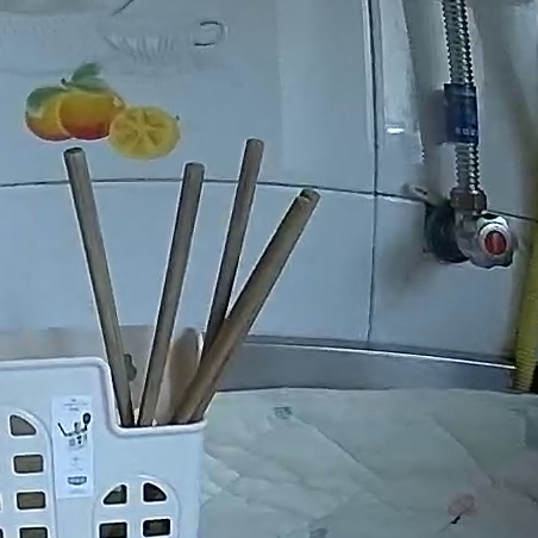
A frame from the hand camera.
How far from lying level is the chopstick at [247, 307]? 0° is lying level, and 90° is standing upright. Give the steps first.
Ends: lower [181, 425]; upper [311, 189]
Axis, upper to lower (right, down, forward): x=-0.45, y=0.81, z=0.37
Up: x=0.04, y=-0.99, z=-0.13
Result: 61 degrees
